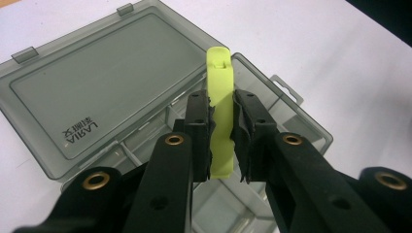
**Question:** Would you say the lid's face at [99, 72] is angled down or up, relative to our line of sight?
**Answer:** Up.

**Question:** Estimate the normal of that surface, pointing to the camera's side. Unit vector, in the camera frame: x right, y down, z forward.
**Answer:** (0.21, -0.42, -0.89)

